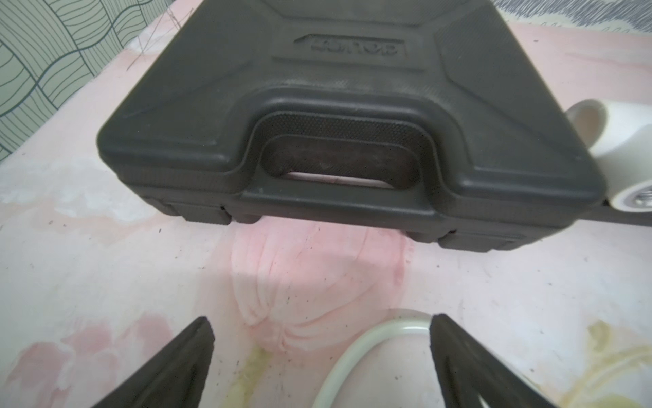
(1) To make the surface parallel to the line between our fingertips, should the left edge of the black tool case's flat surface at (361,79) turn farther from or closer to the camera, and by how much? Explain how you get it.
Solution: Normal (right, down, forward): [0.03, -0.48, -0.88]
Line between the fingertips: [1.00, 0.00, 0.02]
Result: turn it 1 degree farther from the camera
